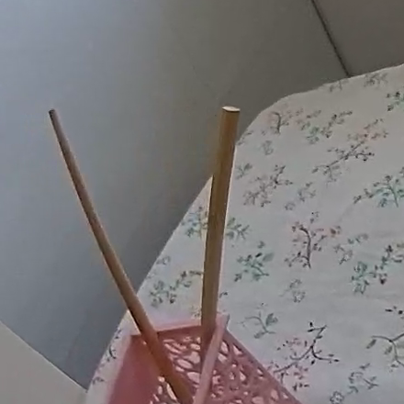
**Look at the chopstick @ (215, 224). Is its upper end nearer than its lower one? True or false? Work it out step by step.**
Ends: upper (231, 107); lower (207, 342)
Axis, lower to upper (right, down, forward): [0.08, -0.94, -0.34]
Result: True

